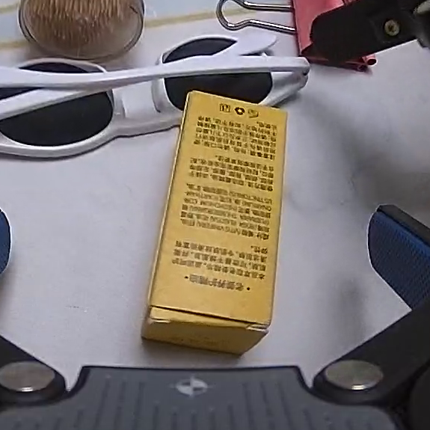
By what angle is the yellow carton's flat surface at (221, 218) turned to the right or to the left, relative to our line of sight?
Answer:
Right by 12°
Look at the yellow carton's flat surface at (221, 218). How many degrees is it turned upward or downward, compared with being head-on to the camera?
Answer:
Up by 27°
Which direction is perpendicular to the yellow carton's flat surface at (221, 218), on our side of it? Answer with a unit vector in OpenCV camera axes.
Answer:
[0.18, -0.45, -0.87]
